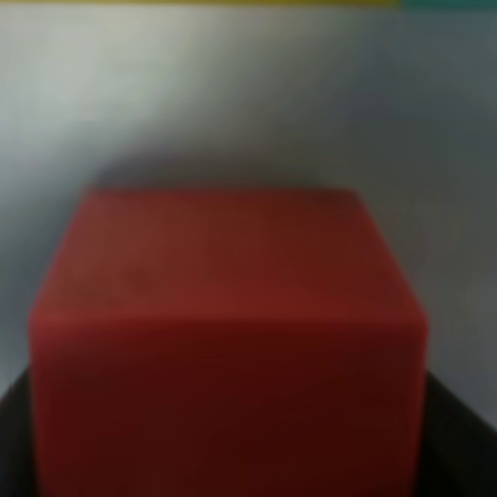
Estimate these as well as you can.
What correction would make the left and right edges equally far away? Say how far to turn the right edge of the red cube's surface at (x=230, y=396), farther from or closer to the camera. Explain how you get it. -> Normal (right, down, forward): [0.06, 0.40, -0.92]
Result: Turn it closer to the camera by 2 degrees.
